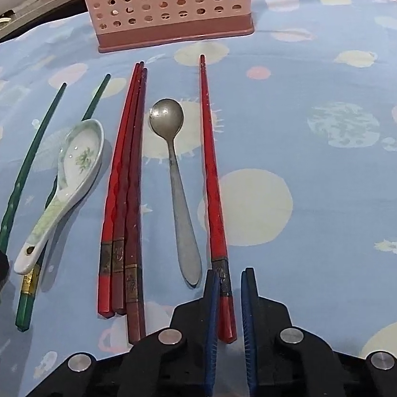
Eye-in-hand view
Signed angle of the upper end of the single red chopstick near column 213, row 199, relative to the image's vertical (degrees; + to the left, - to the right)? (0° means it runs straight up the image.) 6
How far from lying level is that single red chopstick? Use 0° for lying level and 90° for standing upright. 1 degree
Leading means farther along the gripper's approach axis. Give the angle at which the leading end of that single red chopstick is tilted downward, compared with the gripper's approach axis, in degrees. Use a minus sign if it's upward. -41
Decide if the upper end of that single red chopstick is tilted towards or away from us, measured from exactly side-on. Away
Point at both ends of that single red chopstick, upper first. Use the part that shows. column 200, row 54 and column 230, row 343
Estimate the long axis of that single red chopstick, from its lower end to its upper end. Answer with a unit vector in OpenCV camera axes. x=-0.05, y=-0.80, z=0.60
